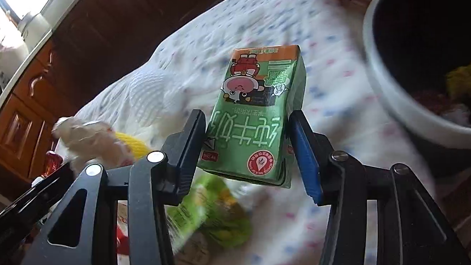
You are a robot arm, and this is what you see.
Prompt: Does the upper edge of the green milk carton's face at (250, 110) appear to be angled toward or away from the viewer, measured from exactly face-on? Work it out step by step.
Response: Normal (right, down, forward): [-0.30, -0.38, -0.88]
Result: away

